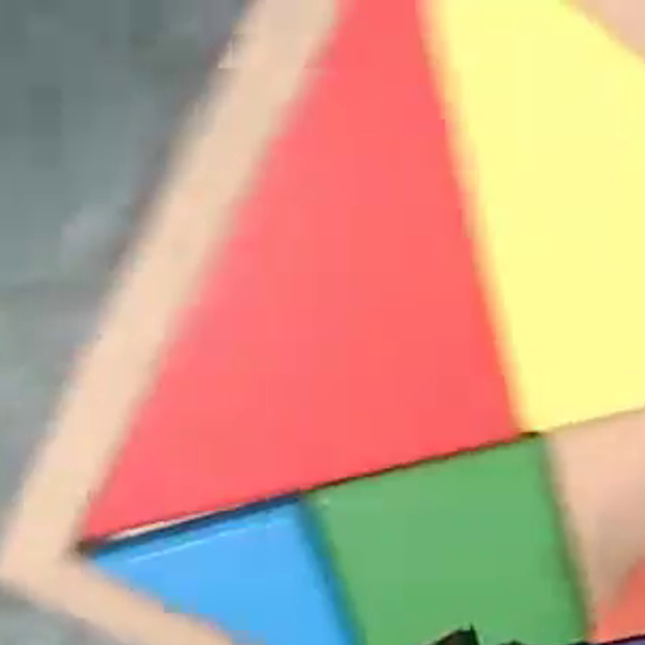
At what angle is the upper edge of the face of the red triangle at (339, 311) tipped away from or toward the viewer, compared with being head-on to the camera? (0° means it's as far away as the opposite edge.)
10° toward the viewer.
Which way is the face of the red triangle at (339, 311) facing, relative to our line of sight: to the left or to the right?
To the left.
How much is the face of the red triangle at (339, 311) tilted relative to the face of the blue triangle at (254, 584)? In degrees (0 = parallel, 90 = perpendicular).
3°.
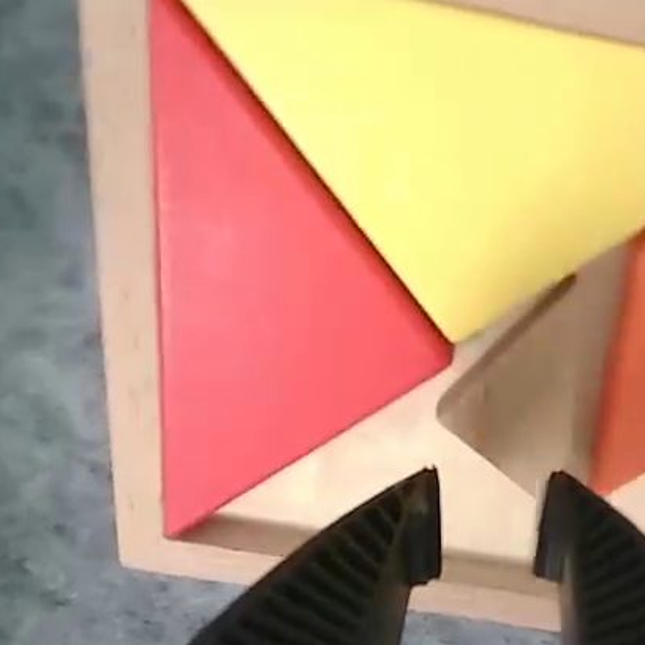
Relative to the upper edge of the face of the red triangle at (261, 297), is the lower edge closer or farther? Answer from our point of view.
Farther.
